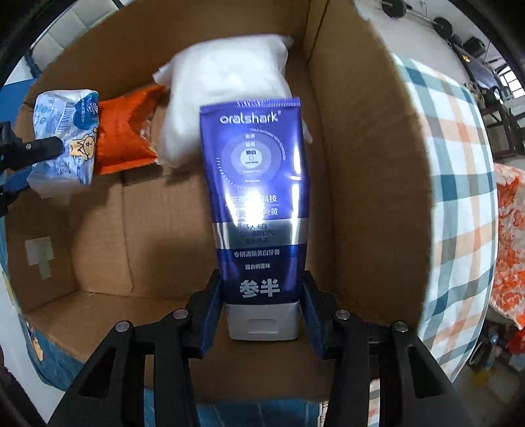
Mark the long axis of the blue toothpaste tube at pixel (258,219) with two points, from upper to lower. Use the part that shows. (252,97) and (266,342)
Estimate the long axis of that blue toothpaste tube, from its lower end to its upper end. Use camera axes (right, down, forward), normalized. (-0.05, -0.99, -0.13)
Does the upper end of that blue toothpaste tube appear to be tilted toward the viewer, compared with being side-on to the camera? Yep
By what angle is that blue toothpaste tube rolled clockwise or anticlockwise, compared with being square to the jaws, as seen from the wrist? Anticlockwise by 3 deg
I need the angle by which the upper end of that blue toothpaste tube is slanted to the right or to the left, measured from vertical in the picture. Left by 3 deg
